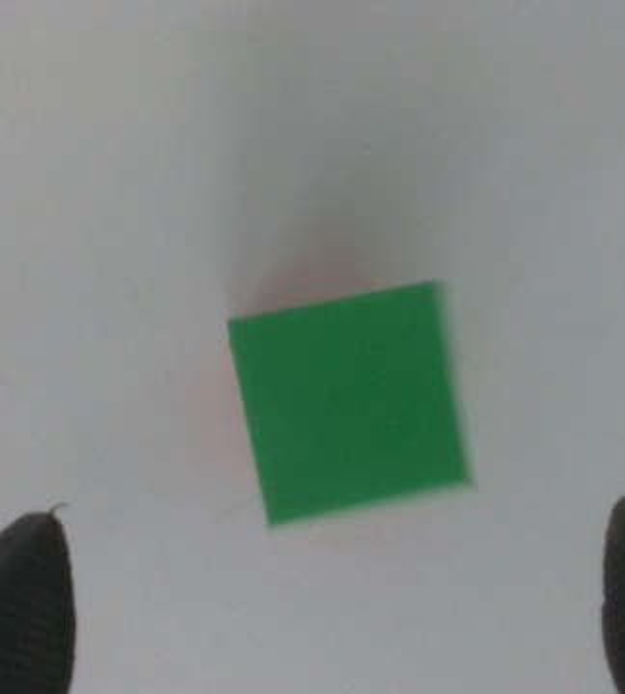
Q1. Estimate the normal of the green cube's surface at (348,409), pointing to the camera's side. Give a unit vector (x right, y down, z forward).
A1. [0.06, 0.05, -1.00]

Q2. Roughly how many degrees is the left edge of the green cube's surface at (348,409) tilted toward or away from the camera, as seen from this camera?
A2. 6 degrees toward

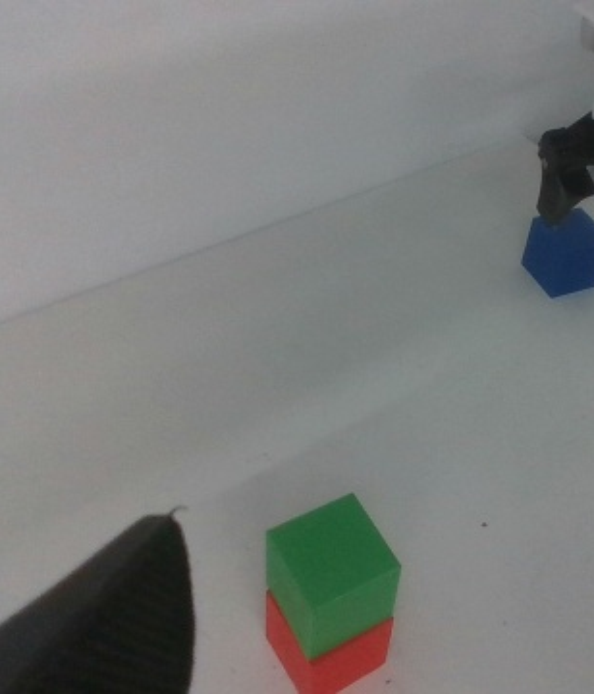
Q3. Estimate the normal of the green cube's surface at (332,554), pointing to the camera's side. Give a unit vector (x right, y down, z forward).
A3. [0.01, -0.72, -0.69]

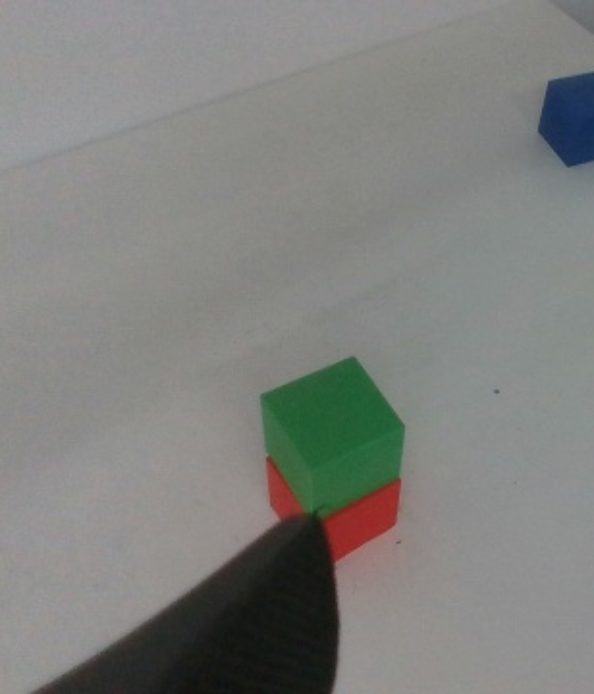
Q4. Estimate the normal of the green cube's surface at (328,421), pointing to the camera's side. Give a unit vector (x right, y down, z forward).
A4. [-0.03, -0.64, -0.77]

